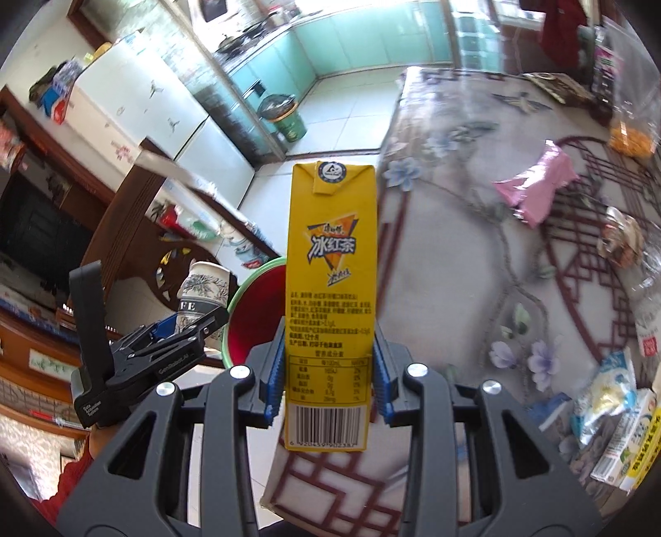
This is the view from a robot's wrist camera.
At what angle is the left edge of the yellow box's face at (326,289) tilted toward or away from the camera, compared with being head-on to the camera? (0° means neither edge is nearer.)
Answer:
2° away from the camera
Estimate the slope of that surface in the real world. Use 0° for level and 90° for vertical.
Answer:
28°
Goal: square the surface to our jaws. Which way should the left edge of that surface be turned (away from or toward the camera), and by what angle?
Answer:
turn it 1° toward the camera
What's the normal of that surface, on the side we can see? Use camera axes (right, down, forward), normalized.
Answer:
[-0.02, -0.08, -1.00]
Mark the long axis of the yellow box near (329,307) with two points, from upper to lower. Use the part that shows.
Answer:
(332,161) and (326,452)
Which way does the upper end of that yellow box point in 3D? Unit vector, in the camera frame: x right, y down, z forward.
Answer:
[0.02, -1.00, 0.07]
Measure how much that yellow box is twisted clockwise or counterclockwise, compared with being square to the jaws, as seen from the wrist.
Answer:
1° clockwise
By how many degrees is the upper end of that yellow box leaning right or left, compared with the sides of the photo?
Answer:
1° right
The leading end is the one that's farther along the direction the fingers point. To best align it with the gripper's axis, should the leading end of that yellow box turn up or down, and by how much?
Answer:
turn it 69° down
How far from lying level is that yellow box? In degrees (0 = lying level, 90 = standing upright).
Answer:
20°
